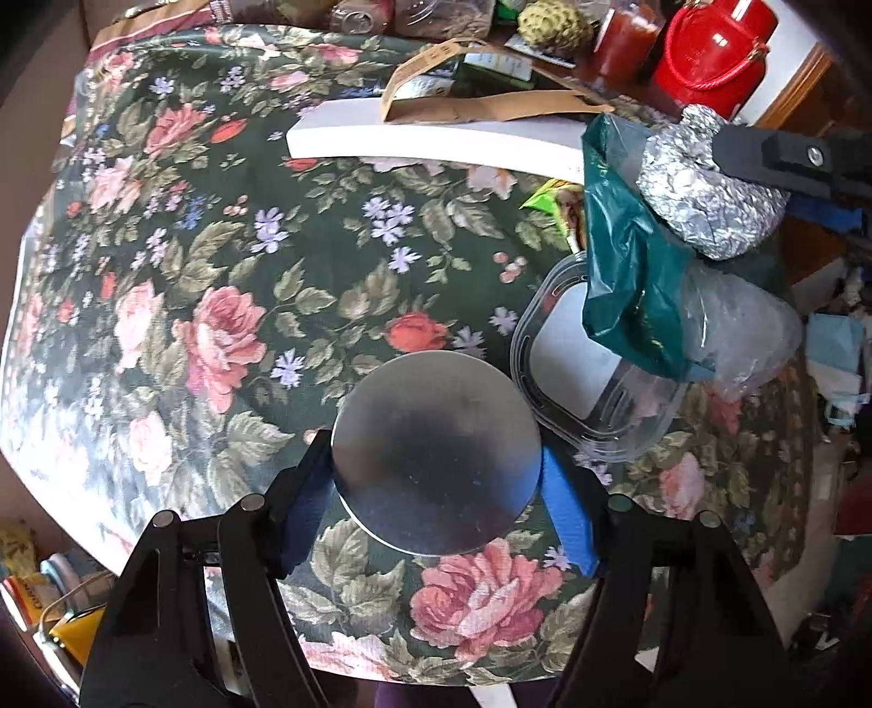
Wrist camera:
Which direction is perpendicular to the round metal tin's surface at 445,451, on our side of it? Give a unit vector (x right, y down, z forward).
x=0.02, y=-0.24, z=-0.97
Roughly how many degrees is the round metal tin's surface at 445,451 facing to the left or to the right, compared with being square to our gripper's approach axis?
0 deg
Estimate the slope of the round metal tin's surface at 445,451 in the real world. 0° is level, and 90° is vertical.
2 deg
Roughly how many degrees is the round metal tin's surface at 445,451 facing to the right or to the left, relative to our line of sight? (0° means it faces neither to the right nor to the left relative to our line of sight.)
3 deg right
